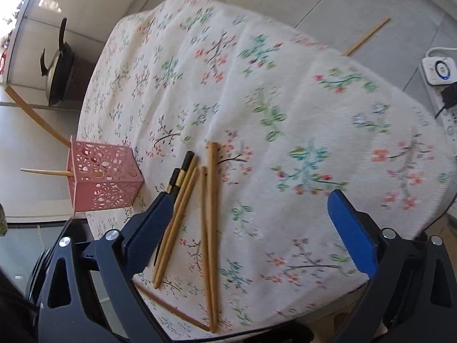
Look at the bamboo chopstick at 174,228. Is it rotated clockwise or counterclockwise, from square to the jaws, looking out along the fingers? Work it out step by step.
Ends: upper 197,168; lower 154,288
Axis, lower to upper (right, down, forward): [0.41, -0.85, -0.34]
Fingers: [0.11, -0.41, 0.91]
Result: Clockwise.
